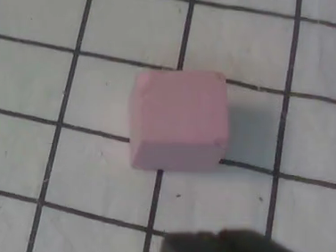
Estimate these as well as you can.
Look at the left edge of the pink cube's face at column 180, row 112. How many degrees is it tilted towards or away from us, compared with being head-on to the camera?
11° towards us
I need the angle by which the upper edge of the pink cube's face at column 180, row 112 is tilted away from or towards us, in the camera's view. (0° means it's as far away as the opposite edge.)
22° away from us
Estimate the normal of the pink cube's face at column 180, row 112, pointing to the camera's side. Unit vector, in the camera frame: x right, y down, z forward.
[0.16, -0.36, -0.92]
